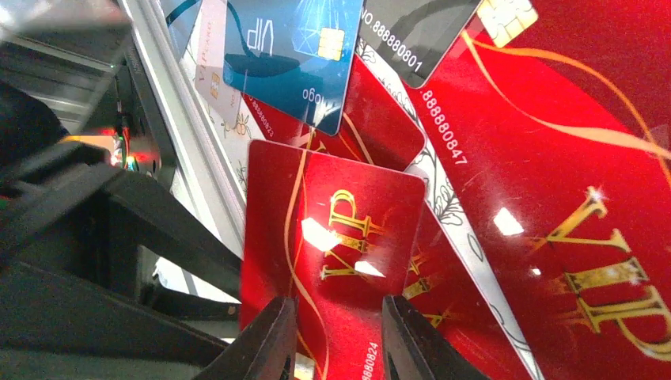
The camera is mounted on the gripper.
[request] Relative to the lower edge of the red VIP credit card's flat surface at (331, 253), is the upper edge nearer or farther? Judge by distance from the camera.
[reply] Nearer
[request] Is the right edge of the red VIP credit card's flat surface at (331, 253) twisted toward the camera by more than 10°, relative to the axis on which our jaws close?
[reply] Yes
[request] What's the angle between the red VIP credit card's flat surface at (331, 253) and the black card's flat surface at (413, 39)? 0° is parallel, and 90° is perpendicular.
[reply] 24°
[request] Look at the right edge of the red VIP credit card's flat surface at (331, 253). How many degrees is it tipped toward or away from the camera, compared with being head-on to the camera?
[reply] Toward the camera by 26°
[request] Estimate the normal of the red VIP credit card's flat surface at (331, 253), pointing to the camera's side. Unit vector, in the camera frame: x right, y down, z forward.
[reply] (-0.40, 0.19, -0.89)
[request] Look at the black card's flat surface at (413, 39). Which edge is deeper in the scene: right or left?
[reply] The left edge
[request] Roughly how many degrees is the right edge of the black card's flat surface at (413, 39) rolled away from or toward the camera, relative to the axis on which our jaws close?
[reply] Toward the camera by 46°
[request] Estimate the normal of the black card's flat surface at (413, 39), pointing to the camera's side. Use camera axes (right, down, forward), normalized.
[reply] (-0.74, 0.11, -0.66)
